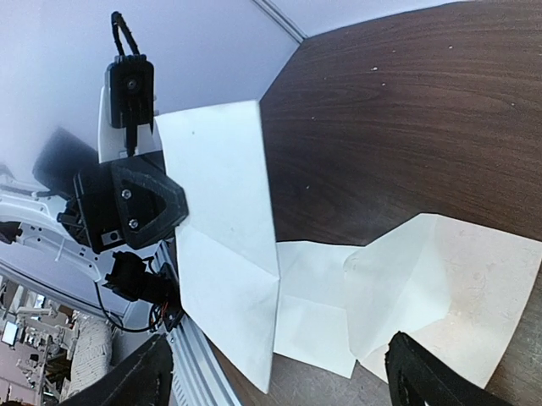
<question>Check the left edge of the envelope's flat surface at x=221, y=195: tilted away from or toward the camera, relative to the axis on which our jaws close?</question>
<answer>away from the camera</answer>
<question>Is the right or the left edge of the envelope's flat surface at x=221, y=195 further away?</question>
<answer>the left edge</answer>
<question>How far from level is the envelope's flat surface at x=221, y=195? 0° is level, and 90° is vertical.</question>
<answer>42°</answer>
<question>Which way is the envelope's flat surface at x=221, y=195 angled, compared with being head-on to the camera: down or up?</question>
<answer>down</answer>
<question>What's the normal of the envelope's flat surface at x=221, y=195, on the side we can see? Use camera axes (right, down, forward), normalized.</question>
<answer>x=-0.75, y=0.27, z=-0.61</answer>
